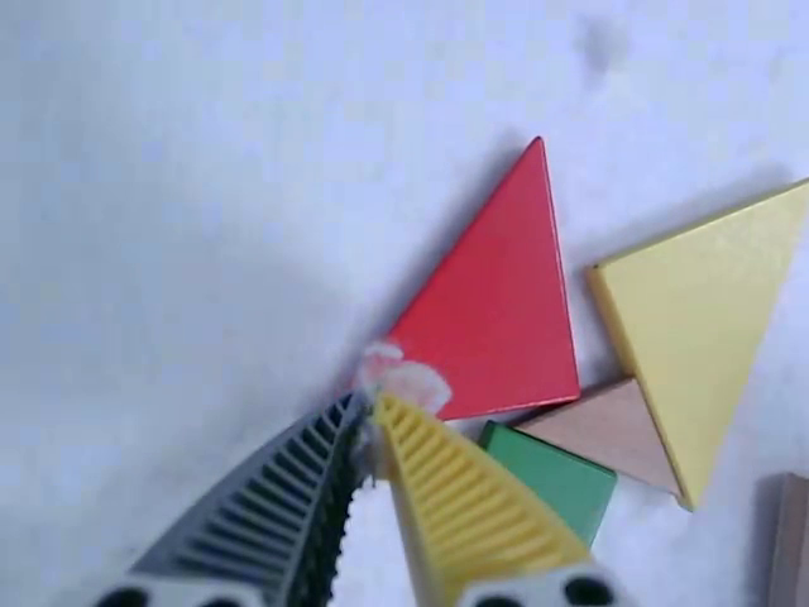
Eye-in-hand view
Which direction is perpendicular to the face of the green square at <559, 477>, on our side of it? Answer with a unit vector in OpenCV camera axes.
[0.06, -0.02, -1.00]
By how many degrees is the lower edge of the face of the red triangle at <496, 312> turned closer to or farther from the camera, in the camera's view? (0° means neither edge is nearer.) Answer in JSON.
{"direction": "closer", "degrees": 1}
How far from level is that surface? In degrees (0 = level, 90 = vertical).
1 degree.
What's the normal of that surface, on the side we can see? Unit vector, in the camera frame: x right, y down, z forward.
[0.06, -0.03, -1.00]
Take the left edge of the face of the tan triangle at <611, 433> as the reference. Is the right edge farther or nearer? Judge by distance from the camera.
Farther.
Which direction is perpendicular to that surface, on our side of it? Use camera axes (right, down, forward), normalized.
[0.09, 0.02, -1.00]
